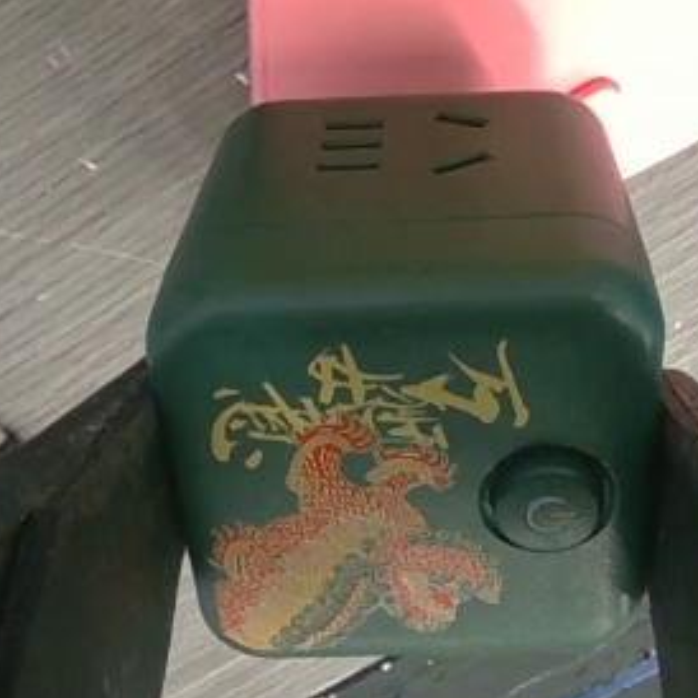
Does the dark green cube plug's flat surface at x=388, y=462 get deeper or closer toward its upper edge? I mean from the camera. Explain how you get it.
Normal (right, down, forward): x=-0.06, y=0.52, z=-0.85
Result: Closer.
